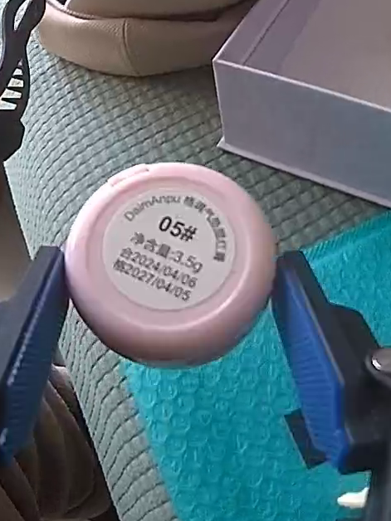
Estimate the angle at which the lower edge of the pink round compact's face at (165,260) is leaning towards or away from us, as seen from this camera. 19° towards us
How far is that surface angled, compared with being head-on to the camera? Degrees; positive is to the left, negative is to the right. 6
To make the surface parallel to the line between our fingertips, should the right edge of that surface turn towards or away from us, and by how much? turn it 5° away from us
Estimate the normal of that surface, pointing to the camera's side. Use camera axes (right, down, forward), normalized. [-0.04, -0.32, -0.95]
